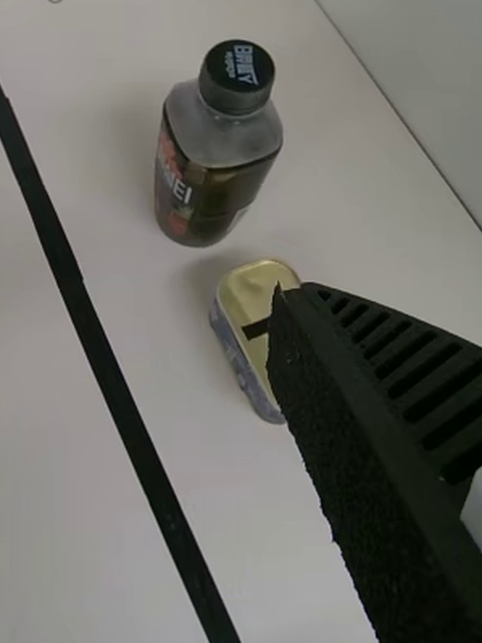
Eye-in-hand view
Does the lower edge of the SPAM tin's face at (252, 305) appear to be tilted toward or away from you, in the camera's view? toward
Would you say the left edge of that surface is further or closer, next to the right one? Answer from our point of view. closer
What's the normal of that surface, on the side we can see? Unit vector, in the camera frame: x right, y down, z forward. (0.21, -0.28, -0.94)
